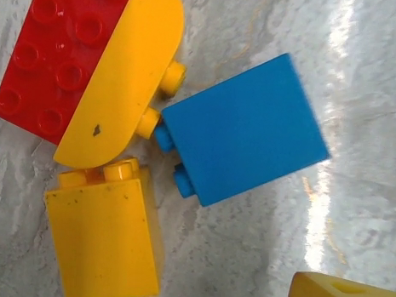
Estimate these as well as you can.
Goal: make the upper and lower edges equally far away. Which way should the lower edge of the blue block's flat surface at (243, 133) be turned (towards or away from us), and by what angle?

Turn it 3° towards us.

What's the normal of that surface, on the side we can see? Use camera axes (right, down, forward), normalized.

[0.05, 0.09, -0.99]

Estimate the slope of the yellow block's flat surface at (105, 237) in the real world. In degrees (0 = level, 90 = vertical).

3°.

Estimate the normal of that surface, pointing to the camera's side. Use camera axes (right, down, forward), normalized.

[0.09, 0.05, -1.00]

